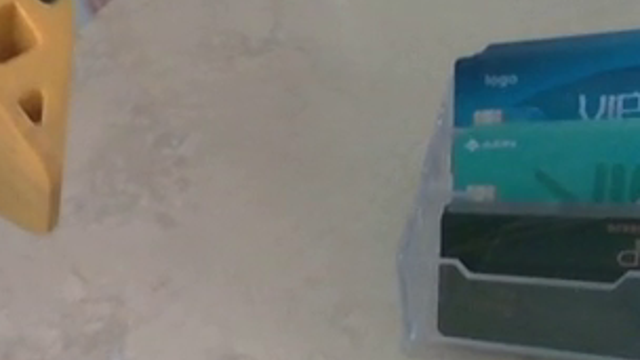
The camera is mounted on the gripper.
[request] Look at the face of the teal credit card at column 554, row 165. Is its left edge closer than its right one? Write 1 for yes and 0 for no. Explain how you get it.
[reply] Normal (right, down, forward): [-0.40, 0.00, -0.91]
Result: 0
